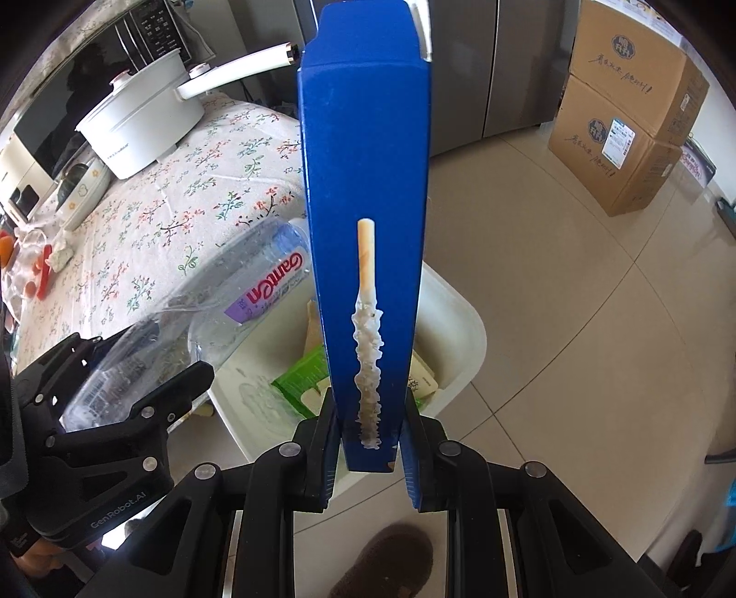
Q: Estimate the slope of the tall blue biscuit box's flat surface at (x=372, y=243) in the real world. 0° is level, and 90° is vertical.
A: 58 deg.
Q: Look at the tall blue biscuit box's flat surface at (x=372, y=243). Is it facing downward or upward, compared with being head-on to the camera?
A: Downward.
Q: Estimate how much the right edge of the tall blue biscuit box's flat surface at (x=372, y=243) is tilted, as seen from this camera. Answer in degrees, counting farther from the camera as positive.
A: 0
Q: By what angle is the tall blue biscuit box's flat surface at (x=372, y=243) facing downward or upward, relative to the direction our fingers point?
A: Downward by 23 deg.
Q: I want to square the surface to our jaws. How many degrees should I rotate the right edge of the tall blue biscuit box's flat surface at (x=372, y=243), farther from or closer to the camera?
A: Turn it farther from the camera by 1 deg.
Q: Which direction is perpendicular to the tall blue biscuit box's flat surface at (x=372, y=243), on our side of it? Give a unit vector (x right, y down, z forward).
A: [-0.02, 0.54, -0.84]
